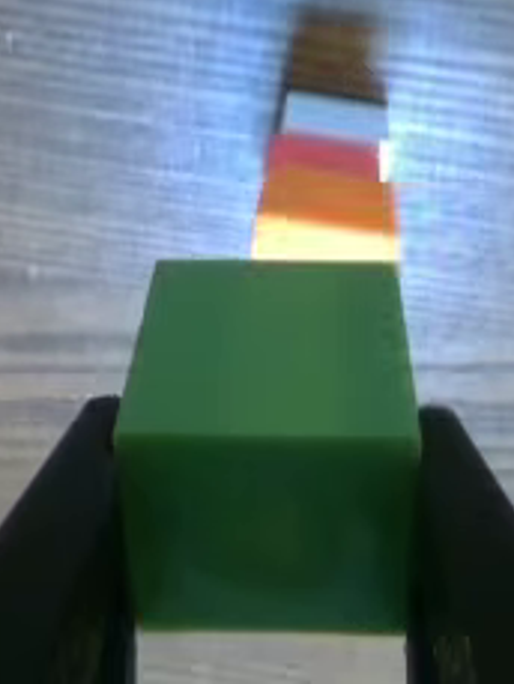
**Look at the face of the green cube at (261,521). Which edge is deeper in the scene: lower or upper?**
the lower edge

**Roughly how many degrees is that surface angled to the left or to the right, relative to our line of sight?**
6° to the left

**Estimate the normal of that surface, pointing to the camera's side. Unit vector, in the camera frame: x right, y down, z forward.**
x=-0.08, y=0.53, z=-0.84

